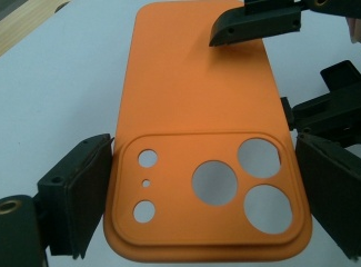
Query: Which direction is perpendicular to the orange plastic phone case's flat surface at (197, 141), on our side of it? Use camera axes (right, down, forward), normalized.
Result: [-0.05, -0.49, -0.87]
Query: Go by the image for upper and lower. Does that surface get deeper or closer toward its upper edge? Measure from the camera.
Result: deeper
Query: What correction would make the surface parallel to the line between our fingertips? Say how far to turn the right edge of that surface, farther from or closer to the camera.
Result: turn it 3 degrees farther from the camera
